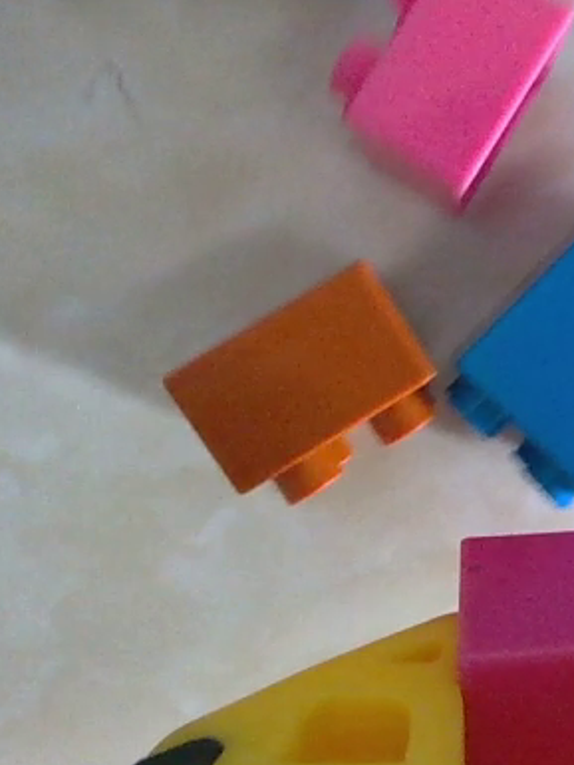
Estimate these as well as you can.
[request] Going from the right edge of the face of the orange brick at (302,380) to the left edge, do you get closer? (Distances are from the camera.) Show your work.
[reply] Normal (right, down, forward): (-0.16, 0.06, -0.99)
Result: no
